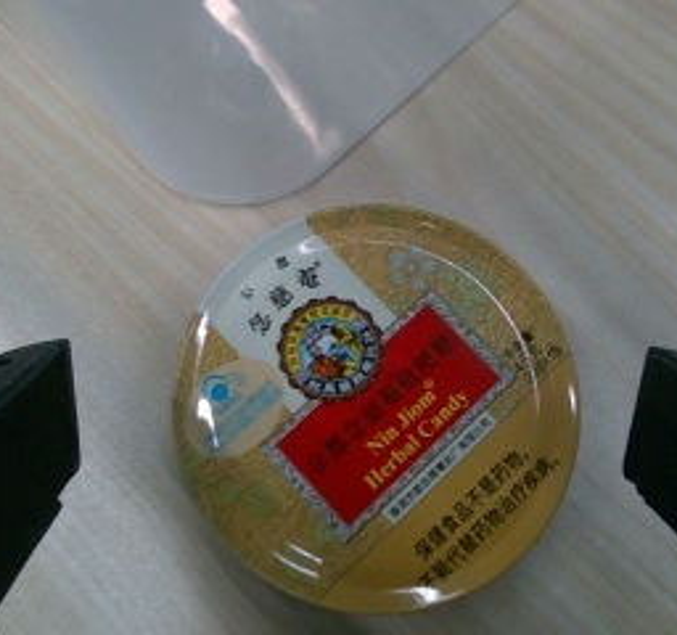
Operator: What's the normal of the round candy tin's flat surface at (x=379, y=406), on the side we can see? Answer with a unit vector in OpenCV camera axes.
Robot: [0.06, -0.17, -0.98]
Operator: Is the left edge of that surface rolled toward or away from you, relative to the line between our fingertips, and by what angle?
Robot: 2 degrees away
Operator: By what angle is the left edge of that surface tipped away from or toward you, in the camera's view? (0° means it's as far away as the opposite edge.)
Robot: 7 degrees toward
